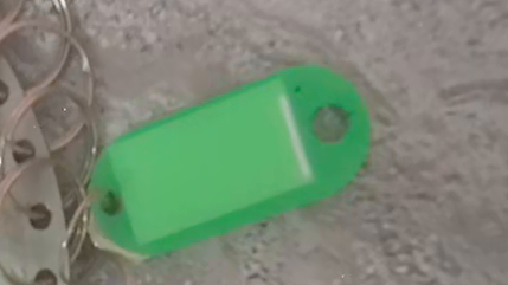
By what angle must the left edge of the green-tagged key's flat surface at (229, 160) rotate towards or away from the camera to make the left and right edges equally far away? Turn it away from the camera by 3°
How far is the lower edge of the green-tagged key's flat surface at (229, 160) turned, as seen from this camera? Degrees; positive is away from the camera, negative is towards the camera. -5
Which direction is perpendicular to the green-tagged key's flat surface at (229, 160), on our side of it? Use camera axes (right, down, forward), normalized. x=0.09, y=-0.11, z=-0.99
